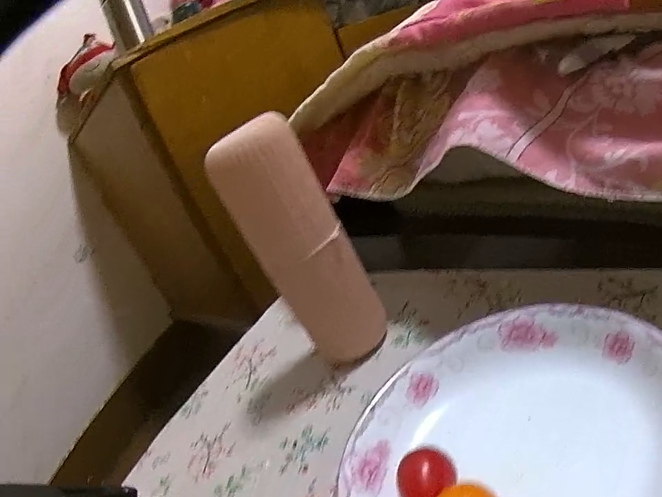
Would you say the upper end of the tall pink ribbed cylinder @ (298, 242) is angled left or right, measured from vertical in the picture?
Left.

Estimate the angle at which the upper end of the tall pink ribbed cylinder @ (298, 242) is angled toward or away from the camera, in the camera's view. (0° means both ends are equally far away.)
Toward by 20°.

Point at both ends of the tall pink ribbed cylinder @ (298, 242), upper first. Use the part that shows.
(238, 127) and (365, 357)

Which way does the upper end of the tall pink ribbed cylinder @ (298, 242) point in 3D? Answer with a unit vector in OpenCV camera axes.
(-0.45, -0.82, -0.36)

